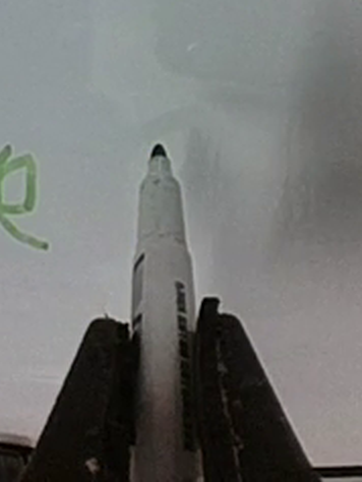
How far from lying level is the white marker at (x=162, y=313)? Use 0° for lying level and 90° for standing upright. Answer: 37°
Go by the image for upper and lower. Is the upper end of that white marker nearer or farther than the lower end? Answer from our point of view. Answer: Farther
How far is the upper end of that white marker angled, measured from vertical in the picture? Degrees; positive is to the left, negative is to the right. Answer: 1
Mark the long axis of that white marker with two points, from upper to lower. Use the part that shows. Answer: (x=158, y=145) and (x=166, y=481)
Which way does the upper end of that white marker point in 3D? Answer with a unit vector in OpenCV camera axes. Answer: [-0.04, -0.51, 0.86]
